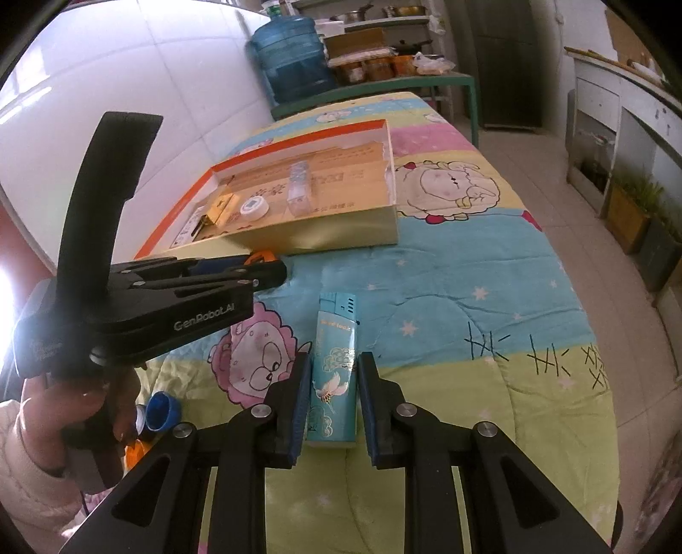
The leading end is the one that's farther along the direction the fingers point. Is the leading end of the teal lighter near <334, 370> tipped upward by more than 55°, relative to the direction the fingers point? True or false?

False

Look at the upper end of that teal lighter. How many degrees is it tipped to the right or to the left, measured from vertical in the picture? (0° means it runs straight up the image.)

2° right

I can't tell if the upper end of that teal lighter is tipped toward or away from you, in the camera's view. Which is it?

Away

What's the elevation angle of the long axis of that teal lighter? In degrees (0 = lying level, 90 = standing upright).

3°

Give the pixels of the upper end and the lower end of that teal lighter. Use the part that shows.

<337, 292> and <331, 447>

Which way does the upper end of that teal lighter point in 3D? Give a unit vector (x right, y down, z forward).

[0.02, -0.78, 0.63]

